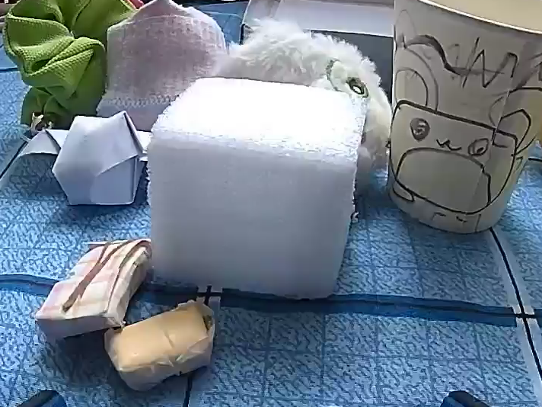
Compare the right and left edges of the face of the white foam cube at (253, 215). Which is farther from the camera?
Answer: The left edge
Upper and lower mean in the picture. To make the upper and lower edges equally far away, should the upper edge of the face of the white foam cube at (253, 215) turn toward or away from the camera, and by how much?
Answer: Turn it away from the camera by 33 deg
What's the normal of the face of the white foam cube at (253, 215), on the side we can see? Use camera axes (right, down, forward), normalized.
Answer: [-0.17, 0.51, -0.84]
